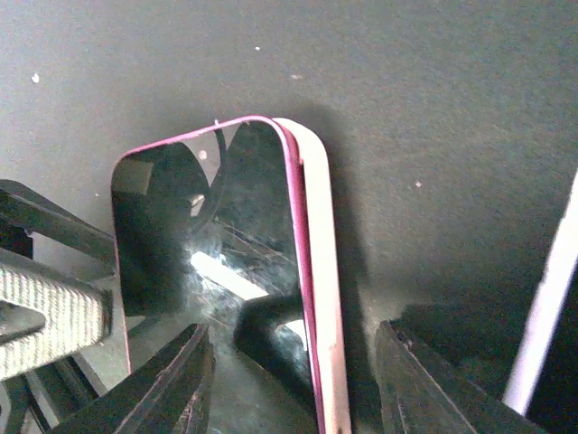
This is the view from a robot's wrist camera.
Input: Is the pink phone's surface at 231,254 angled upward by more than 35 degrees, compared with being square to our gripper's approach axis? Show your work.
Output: Normal (right, down, forward): [-0.48, 0.04, -0.88]
Fingers: [0.01, -0.43, 0.90]
Result: no
